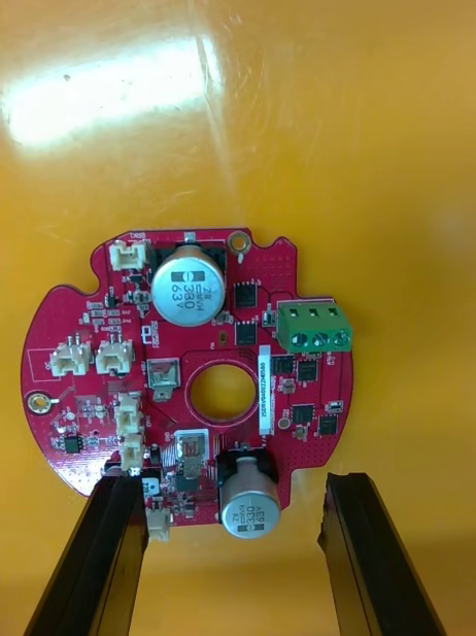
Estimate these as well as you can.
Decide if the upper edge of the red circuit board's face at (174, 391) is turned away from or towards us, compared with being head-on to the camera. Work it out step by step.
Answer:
Normal (right, down, forward): (0.08, 0.34, -0.94)
Result: Towards.
